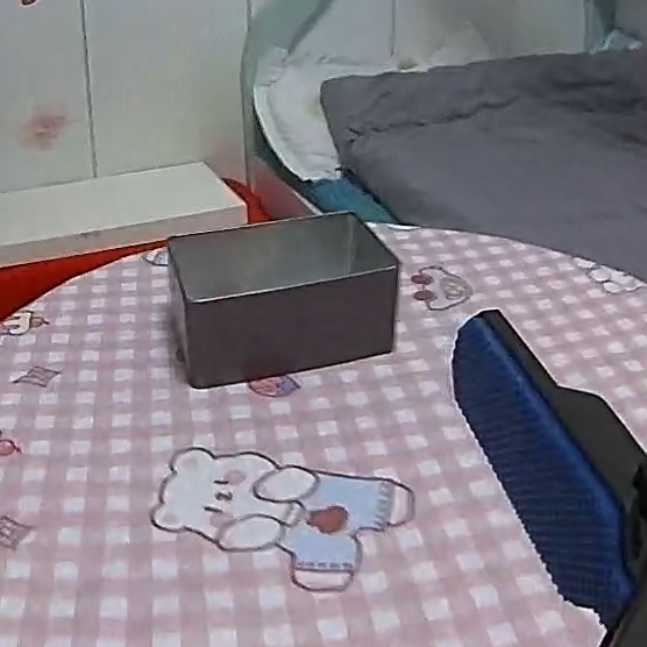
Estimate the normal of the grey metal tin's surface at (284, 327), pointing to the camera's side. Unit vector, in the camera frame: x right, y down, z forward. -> (0.30, 0.50, -0.81)
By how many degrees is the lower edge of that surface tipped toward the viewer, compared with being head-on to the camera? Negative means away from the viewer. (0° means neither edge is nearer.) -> -32
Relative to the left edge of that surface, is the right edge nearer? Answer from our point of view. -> No.
